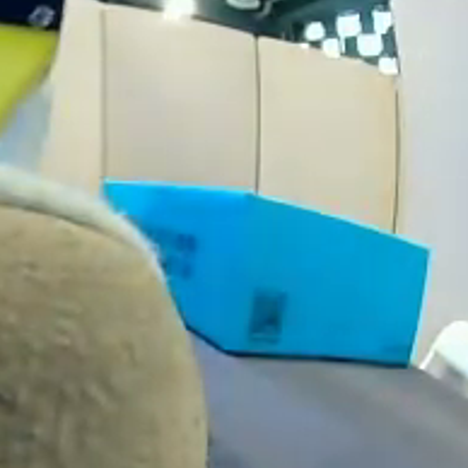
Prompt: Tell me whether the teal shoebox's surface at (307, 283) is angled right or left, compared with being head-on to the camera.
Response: right

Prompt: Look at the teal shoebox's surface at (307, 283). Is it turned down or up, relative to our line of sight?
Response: down

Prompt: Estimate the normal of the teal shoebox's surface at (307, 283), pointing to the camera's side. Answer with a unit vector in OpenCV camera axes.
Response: x=0.54, y=0.15, z=-0.83

